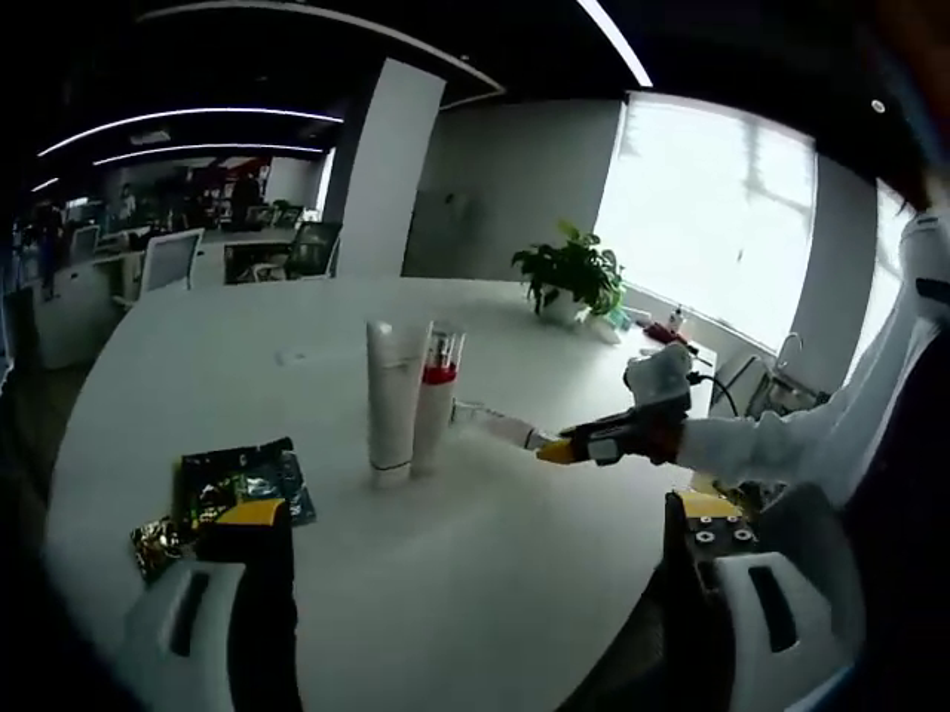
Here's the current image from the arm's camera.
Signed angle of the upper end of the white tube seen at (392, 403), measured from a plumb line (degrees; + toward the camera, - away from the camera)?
-2

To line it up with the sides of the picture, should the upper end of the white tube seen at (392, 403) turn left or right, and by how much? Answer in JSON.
{"turn": "left", "degrees": 3}

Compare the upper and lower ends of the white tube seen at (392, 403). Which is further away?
Lower.

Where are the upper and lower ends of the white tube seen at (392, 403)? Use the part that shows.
(398, 321) and (389, 486)

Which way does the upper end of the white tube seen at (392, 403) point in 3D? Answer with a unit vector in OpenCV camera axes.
x=0.18, y=-0.91, z=-0.37

